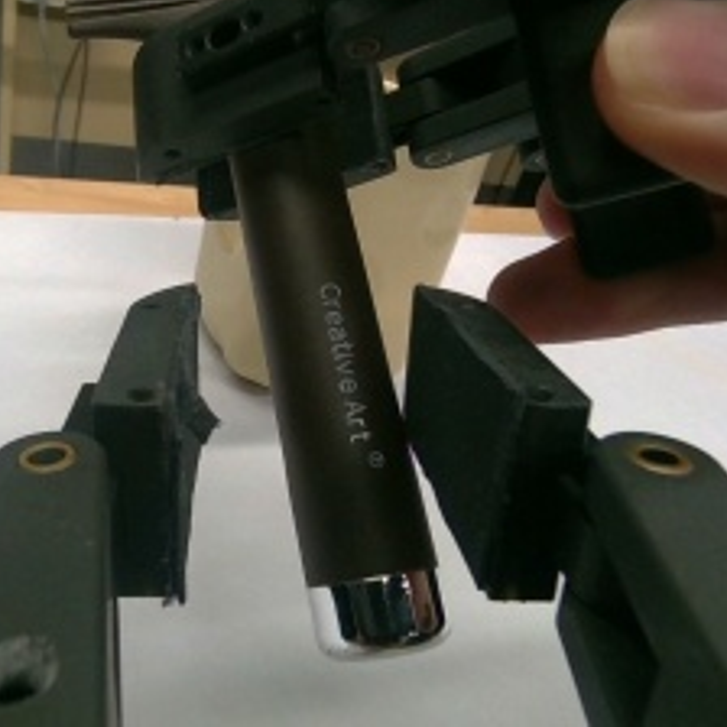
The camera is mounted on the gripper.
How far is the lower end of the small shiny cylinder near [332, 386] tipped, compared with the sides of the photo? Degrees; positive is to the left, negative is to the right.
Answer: -13
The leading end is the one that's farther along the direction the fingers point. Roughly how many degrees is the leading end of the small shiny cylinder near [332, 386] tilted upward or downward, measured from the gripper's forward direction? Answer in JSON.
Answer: {"direction": "up", "degrees": 53}
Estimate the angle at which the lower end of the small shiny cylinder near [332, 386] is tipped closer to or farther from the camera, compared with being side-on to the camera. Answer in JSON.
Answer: {"direction": "closer", "degrees": 15}
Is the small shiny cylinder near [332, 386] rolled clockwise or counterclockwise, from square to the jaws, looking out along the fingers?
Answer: CCW
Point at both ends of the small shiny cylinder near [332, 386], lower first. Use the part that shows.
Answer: [391, 651] and [277, 138]
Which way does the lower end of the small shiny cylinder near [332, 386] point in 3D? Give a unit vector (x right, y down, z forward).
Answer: x=0.22, y=0.94, z=-0.26
